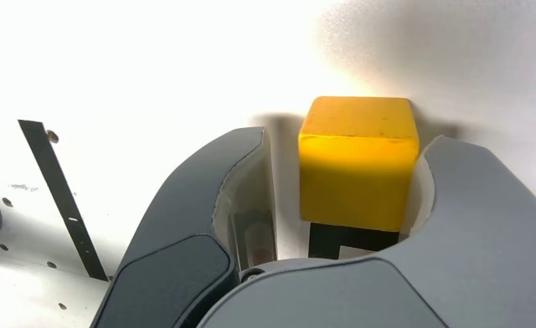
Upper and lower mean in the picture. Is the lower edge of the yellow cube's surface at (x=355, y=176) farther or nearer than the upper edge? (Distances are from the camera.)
farther

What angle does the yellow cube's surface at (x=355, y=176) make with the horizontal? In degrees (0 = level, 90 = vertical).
2 deg

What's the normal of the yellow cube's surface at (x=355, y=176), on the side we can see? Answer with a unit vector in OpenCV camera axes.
x=-0.25, y=0.48, z=-0.84

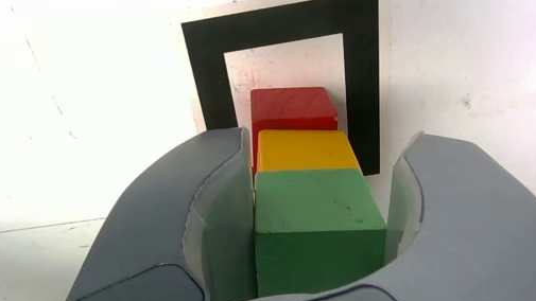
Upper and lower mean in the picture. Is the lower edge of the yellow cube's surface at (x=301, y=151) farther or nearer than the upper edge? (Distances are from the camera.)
nearer

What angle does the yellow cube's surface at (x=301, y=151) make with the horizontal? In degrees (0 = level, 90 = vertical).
86 deg

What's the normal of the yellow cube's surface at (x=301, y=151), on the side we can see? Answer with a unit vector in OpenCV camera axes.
x=-0.02, y=-0.91, z=-0.42

